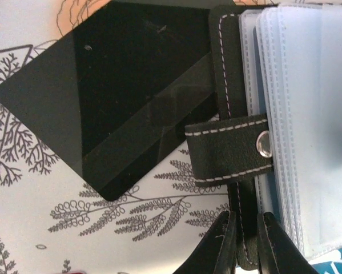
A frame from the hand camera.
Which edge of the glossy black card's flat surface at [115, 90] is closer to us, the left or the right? right
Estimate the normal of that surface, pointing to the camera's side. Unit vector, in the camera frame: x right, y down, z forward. (-0.07, 0.10, -0.99)
